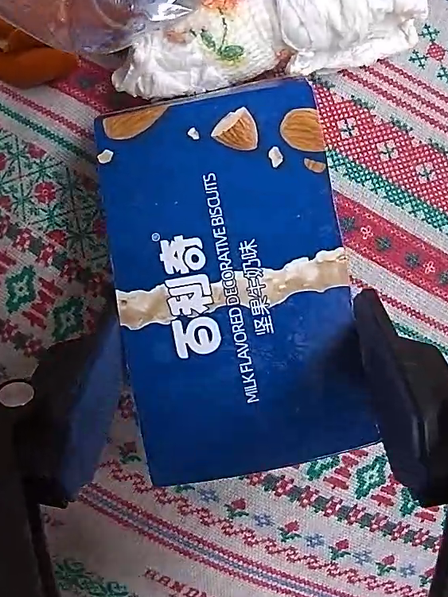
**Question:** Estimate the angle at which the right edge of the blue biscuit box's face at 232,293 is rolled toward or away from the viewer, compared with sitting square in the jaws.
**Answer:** away from the viewer by 2 deg

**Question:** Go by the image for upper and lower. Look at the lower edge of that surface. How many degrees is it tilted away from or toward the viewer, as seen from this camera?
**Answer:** away from the viewer by 1 deg

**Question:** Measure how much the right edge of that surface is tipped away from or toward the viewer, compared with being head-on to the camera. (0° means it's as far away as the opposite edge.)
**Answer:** 0 deg

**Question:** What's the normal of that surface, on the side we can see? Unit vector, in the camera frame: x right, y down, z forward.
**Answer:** [-0.01, 0.03, -1.00]

